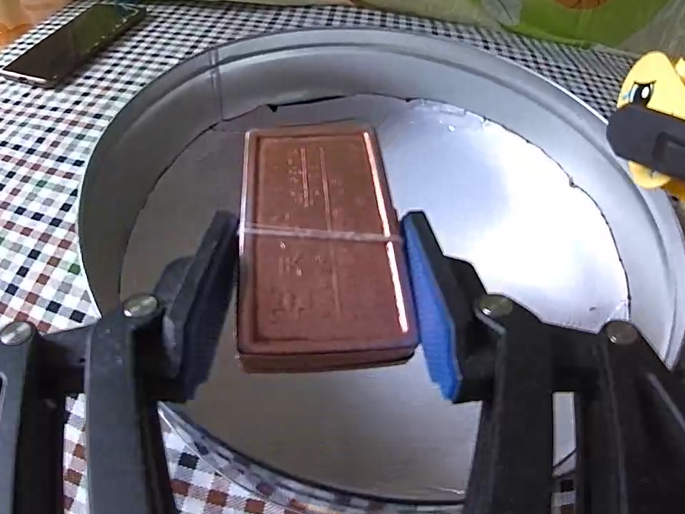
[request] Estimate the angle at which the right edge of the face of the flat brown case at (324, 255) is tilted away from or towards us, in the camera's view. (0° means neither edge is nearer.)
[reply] Away by 3 degrees
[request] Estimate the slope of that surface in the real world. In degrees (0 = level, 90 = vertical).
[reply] 12 degrees
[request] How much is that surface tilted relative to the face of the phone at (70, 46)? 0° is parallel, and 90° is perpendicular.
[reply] 12 degrees
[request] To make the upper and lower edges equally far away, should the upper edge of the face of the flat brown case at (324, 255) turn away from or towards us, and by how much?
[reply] Turn it towards us by 23 degrees
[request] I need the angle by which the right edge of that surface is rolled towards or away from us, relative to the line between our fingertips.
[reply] Away by 2 degrees
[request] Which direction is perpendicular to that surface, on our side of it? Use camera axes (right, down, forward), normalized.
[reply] x=0.09, y=-0.39, z=-0.92
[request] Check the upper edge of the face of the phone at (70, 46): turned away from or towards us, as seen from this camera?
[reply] Away
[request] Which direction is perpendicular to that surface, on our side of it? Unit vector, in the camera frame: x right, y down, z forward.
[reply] x=0.12, y=-0.58, z=-0.81
